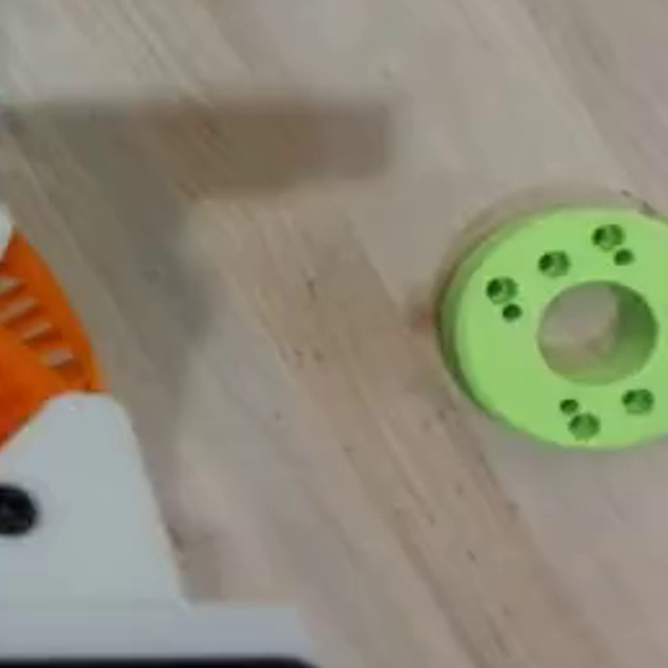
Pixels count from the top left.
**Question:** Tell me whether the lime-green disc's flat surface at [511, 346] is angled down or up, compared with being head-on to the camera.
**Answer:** down

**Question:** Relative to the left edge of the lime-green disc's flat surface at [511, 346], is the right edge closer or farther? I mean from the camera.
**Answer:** farther

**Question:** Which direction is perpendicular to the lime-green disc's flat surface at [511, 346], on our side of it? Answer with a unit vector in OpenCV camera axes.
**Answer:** x=0.25, y=0.20, z=-0.95

